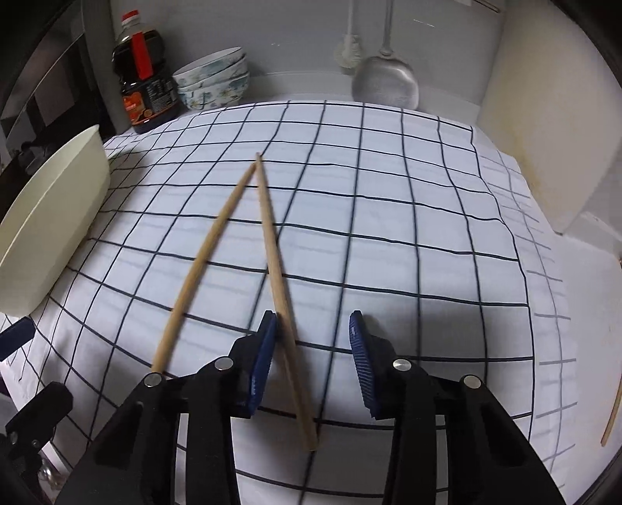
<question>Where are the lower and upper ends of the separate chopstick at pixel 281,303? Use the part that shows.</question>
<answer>313,450 and 259,153</answer>
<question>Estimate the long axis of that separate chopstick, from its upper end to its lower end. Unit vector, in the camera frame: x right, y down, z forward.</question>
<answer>[0.22, 0.80, -0.56]</answer>
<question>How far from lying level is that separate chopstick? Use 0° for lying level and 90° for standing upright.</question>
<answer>0 degrees</answer>
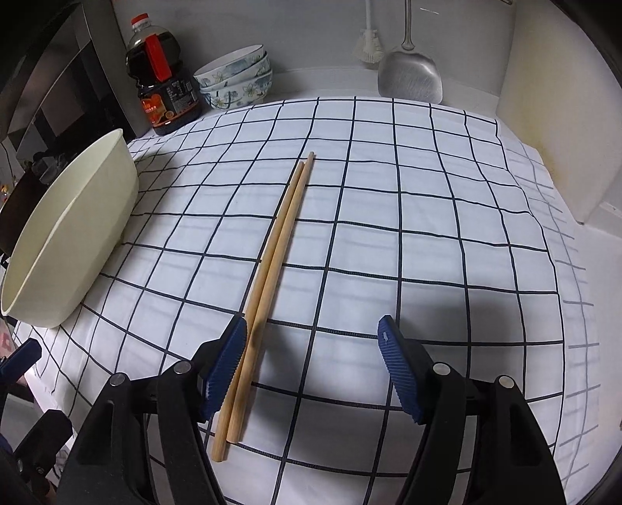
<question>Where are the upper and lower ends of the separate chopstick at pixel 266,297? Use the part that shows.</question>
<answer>312,152 and 231,442</answer>
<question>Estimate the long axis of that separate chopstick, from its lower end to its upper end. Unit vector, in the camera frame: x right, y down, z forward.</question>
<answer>[0.19, -0.83, 0.52]</answer>
